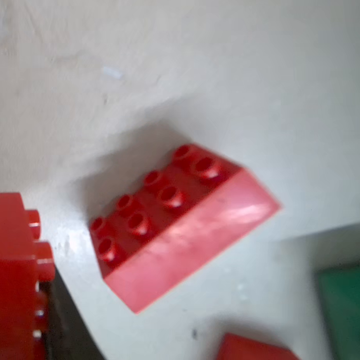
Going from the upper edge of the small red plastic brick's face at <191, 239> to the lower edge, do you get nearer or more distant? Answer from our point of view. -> more distant
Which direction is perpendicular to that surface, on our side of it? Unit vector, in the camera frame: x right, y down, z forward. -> [0.40, 0.34, -0.85]
